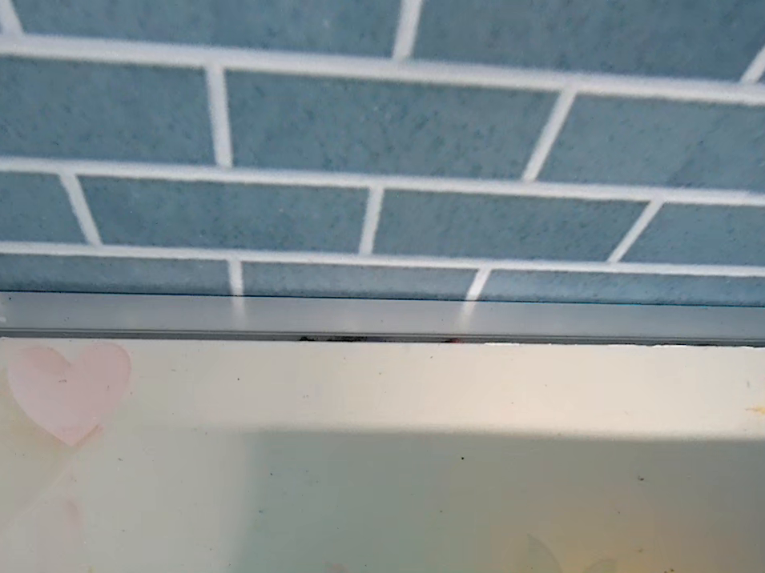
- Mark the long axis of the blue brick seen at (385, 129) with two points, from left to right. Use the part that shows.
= (229, 121) and (545, 138)
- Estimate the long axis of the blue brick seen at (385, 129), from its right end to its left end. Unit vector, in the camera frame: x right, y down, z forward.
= [-0.98, -0.04, -0.18]
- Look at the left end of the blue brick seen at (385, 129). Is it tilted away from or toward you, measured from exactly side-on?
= Toward me
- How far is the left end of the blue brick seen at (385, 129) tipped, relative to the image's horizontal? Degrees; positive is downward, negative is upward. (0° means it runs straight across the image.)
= -3
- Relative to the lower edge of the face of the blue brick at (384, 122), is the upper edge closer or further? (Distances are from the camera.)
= Closer
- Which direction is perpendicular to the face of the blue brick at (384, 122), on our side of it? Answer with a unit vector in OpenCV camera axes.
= [0.08, 0.77, -0.63]
